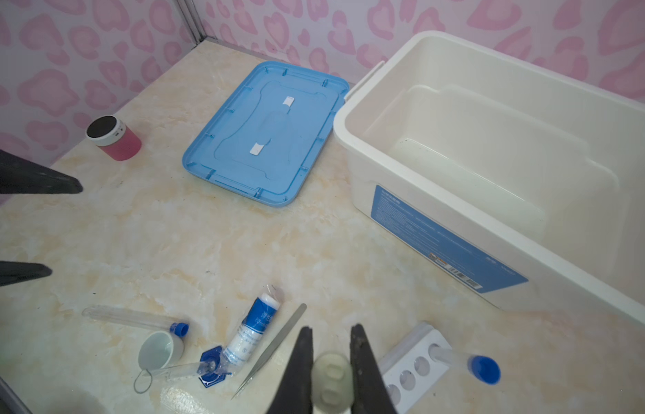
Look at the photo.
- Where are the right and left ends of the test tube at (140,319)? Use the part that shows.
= (188,328) and (83,309)
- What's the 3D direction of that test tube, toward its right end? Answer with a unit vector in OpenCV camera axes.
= x=0.98, y=0.09, z=-0.15
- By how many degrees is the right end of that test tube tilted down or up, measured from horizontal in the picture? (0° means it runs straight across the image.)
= Down by 10°.
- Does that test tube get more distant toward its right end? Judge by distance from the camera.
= Nope.
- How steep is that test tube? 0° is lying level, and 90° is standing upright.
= 2°.
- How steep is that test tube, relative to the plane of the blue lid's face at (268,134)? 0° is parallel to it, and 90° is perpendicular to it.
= 2°.
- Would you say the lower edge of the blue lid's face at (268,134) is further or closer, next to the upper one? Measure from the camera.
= Closer.
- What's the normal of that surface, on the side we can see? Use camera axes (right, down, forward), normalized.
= x=-0.06, y=-0.46, z=-0.89
